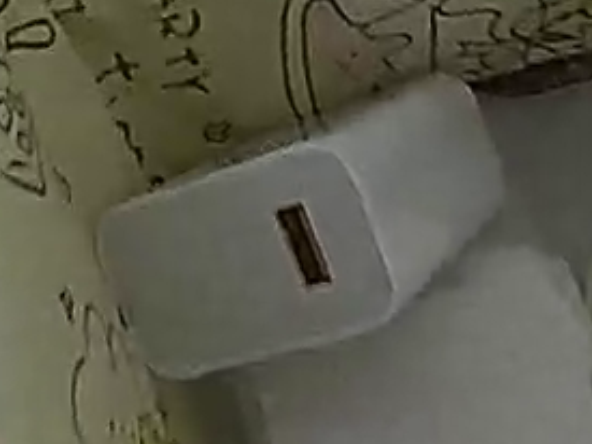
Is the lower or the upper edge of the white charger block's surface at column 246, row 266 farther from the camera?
lower
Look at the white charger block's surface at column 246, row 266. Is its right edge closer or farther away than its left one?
closer
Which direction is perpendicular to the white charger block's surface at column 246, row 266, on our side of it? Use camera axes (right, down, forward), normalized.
[-0.35, 0.28, -0.89]
